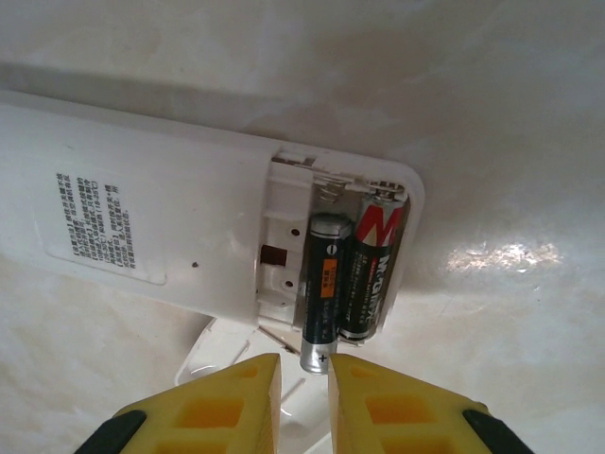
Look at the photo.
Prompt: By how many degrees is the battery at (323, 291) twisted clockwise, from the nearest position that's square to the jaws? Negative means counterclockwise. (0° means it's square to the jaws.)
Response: 2

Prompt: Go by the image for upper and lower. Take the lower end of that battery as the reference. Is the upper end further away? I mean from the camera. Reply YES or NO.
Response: NO

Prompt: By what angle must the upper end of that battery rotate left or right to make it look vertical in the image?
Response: Turn it 4 deg left.

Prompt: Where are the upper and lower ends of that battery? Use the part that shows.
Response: (328, 213) and (317, 374)

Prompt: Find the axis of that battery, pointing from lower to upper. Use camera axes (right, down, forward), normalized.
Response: (0.04, -0.91, -0.41)

